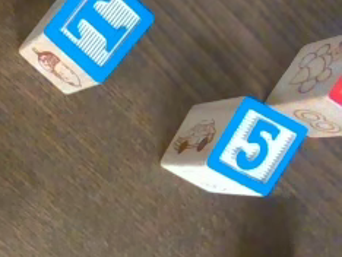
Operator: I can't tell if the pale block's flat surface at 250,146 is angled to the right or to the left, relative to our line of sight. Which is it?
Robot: Right
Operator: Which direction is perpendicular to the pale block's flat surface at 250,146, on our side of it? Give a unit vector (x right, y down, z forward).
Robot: [0.52, -0.02, -0.86]
